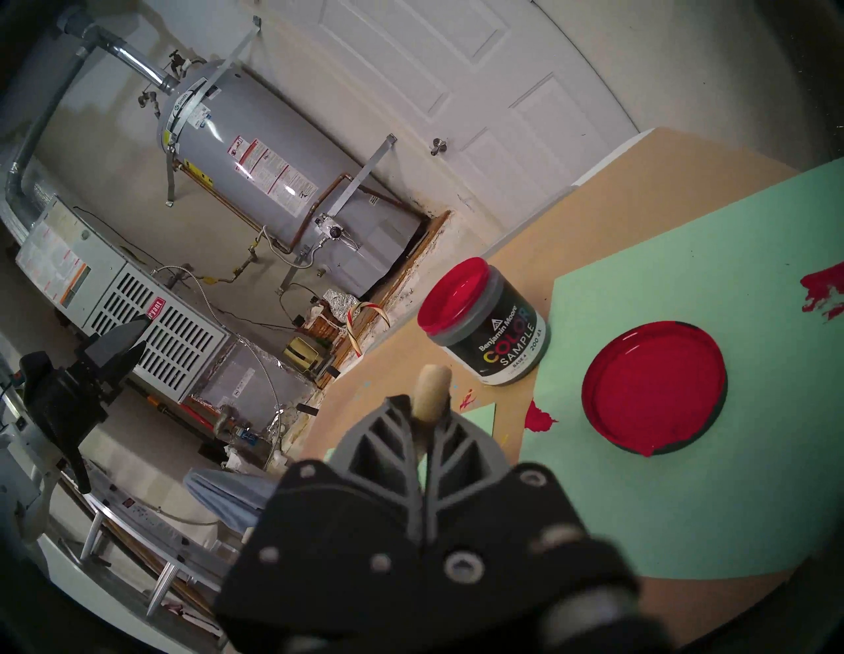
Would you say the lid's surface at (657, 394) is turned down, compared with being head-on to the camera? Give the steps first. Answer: Normal (right, down, forward): [-0.71, -0.62, -0.33]
Result: No.
